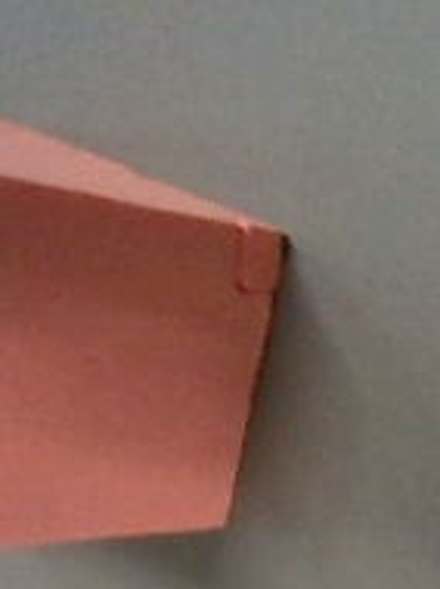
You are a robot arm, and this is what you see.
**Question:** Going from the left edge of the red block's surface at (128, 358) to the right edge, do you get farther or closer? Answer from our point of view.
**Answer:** farther

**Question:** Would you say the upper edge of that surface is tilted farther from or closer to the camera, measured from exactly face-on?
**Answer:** closer to the camera

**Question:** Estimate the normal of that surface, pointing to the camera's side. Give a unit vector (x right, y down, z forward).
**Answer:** x=0.67, y=0.27, z=-0.69

